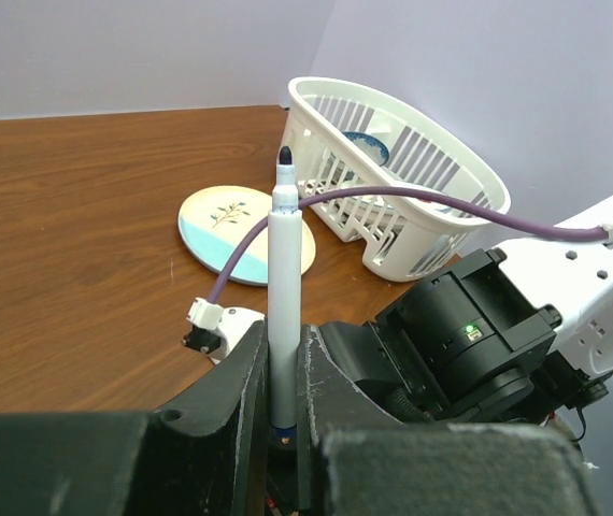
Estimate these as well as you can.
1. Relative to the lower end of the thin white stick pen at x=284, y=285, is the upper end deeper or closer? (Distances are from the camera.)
closer
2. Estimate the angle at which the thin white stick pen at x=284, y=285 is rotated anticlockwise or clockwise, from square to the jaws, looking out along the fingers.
clockwise by 2 degrees
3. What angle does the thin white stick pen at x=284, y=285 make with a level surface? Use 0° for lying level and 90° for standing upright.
58 degrees
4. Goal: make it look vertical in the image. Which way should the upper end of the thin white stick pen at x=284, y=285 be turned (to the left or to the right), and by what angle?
turn it left by 1 degree
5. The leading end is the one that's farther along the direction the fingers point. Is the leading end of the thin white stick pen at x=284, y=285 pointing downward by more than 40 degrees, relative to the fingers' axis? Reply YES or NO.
NO
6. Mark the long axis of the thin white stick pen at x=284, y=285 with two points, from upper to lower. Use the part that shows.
x=287, y=146 and x=282, y=428
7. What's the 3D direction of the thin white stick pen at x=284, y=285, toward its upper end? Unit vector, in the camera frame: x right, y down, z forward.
[0.03, -0.96, -0.26]
